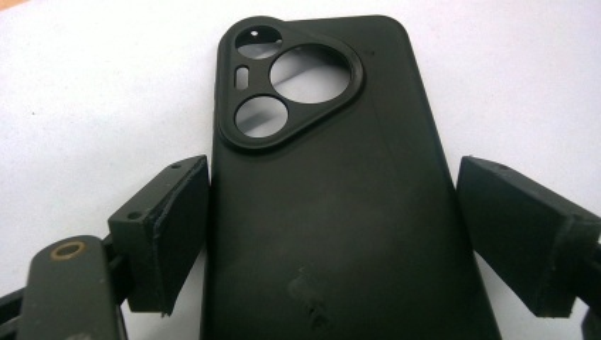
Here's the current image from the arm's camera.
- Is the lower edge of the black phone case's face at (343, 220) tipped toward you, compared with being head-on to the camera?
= yes
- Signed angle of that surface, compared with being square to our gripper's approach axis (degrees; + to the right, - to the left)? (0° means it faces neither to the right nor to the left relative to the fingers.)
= -2
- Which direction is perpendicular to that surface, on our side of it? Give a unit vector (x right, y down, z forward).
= (-0.03, -0.39, -0.92)
